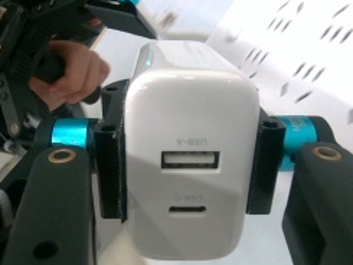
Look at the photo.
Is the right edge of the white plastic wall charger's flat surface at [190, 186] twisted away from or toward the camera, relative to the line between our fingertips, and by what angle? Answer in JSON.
{"direction": "toward", "degrees": 1}

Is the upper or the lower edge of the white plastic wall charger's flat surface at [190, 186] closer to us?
Upper

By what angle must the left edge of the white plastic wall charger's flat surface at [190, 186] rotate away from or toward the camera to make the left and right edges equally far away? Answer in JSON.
{"turn": "away", "degrees": 7}

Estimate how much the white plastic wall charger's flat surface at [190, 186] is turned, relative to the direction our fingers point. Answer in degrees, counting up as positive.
-2

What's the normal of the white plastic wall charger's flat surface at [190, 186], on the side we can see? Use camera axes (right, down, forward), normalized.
x=0.07, y=0.38, z=-0.92

